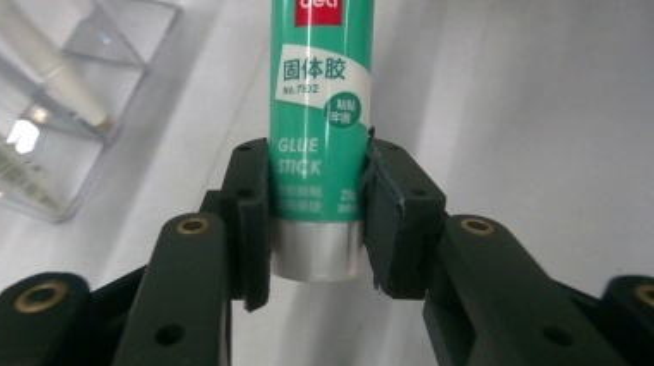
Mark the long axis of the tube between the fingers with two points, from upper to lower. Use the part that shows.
(x=328, y=0) and (x=310, y=281)

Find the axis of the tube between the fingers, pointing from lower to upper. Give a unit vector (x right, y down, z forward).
[0.06, -1.00, -0.03]

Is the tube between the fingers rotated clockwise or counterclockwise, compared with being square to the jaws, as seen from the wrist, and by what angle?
3 deg clockwise

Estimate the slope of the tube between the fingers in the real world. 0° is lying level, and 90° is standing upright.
23 deg

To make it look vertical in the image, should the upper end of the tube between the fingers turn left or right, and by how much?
turn it 4 deg left

